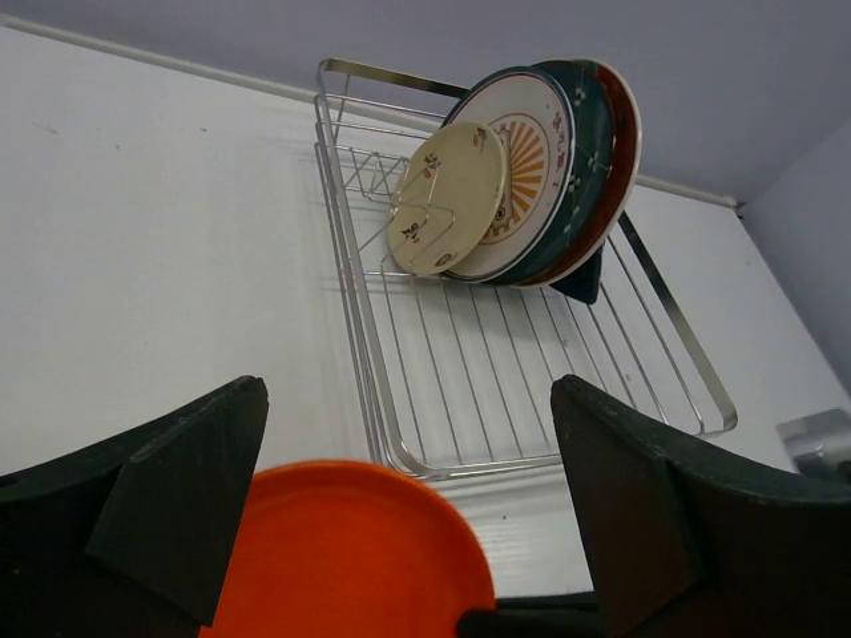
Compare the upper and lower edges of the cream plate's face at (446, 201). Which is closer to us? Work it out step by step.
Normal (right, down, forward): x=-0.69, y=-0.24, z=-0.68
Result: lower
